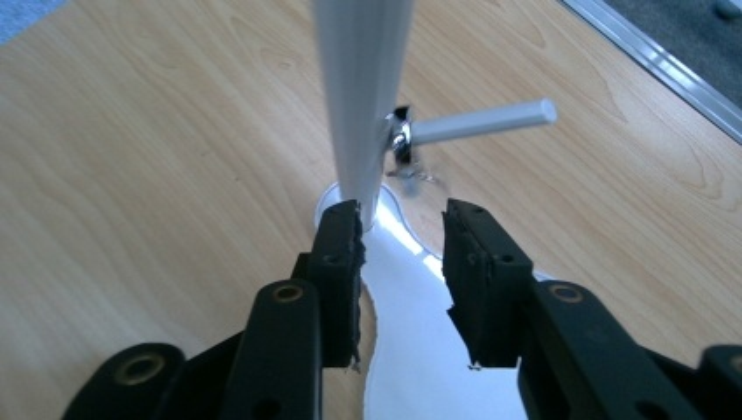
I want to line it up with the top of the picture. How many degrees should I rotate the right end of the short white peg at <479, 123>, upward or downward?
turn it 10° down

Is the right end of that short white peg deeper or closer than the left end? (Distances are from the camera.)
closer

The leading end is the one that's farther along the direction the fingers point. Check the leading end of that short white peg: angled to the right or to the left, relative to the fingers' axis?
left

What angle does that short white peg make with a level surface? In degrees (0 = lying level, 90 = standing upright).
30°

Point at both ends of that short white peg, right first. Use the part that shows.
<557, 110> and <409, 135>

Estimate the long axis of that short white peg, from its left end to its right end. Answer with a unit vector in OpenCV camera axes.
(0.87, -0.06, -0.49)

